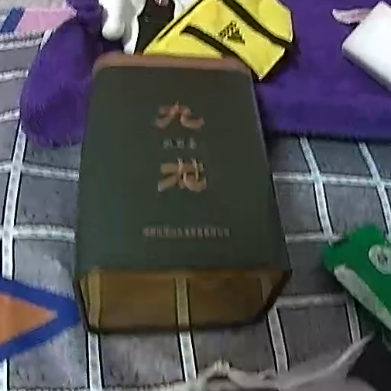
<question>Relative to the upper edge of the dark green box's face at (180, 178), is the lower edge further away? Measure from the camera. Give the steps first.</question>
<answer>Normal (right, down, forward): x=0.13, y=-0.59, z=-0.80
Result: No</answer>
